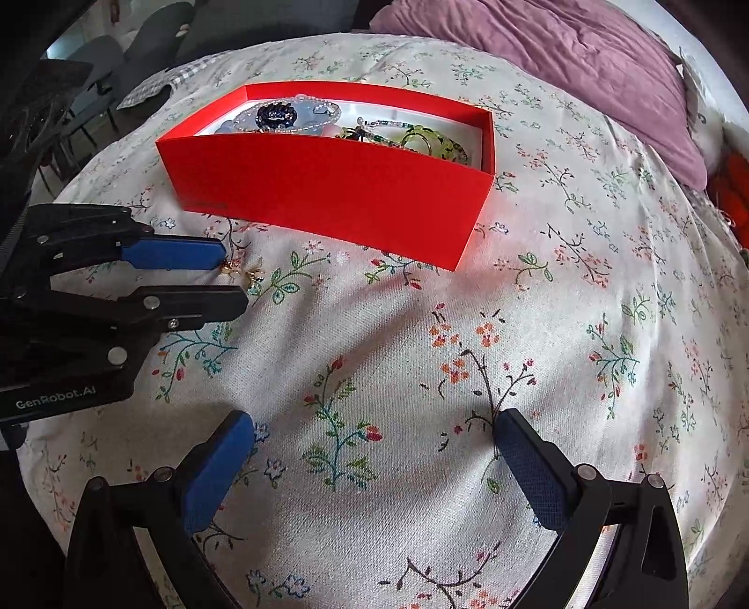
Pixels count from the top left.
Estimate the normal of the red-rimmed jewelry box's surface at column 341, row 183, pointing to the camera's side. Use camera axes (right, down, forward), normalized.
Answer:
[-0.30, 0.79, -0.53]
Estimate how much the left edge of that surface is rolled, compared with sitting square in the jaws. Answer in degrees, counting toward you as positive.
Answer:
-17
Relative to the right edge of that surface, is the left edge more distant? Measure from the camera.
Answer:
yes
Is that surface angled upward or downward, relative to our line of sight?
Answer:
downward
